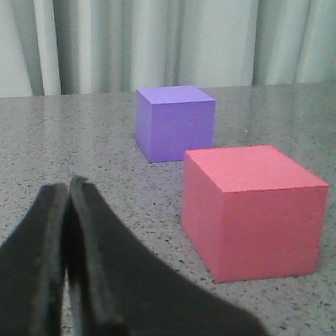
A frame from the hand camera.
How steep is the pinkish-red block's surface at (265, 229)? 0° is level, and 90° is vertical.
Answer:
90°
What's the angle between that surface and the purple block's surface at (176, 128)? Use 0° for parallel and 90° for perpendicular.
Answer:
1°
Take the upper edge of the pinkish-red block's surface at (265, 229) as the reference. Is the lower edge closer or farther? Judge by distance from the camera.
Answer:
Farther
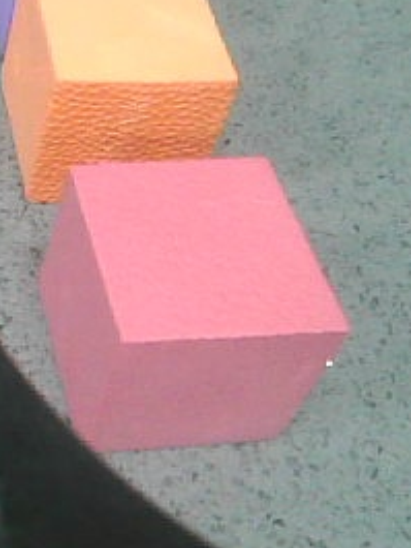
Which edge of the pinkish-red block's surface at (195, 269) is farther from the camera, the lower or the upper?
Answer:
The upper edge
